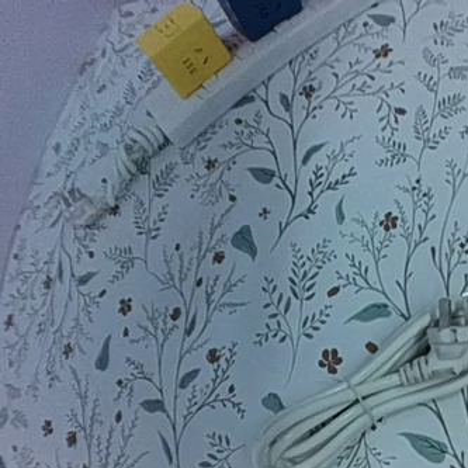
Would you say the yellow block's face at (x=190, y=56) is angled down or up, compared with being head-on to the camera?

down

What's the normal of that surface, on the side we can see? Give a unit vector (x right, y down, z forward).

x=0.47, y=0.58, z=-0.66

